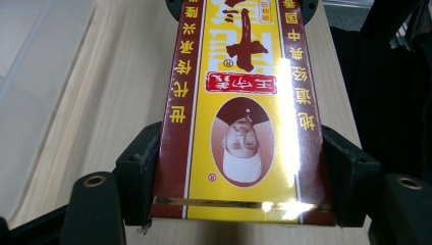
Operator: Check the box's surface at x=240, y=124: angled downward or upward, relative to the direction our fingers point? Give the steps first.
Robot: Normal (right, down, forward): [0.02, -0.37, -0.93]
Fingers: [0.00, -0.30, 0.95]
Result: Up.
